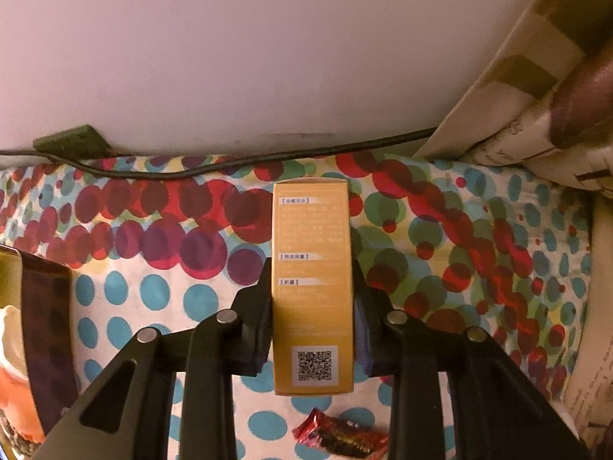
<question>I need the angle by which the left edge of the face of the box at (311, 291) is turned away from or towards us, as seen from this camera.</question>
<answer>0 deg</answer>
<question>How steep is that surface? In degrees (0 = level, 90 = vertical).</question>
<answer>3 deg</answer>
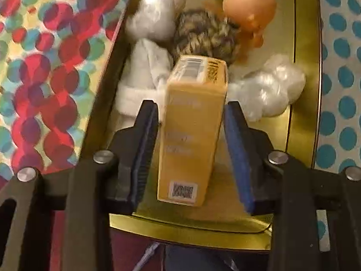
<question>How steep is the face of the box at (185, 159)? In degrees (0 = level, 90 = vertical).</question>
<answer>31 deg</answer>
